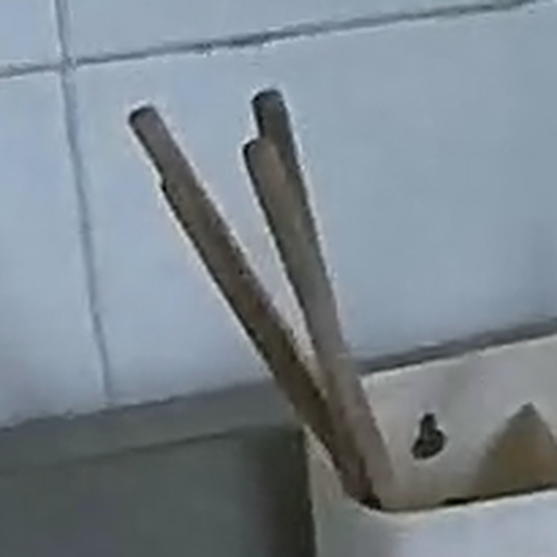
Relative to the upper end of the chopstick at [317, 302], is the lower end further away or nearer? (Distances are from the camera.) further away
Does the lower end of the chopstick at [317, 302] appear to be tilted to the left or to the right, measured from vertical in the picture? to the right
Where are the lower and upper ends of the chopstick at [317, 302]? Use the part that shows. [383, 509] and [254, 93]
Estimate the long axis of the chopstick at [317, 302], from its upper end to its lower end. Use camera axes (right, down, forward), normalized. [0.24, 0.77, 0.58]
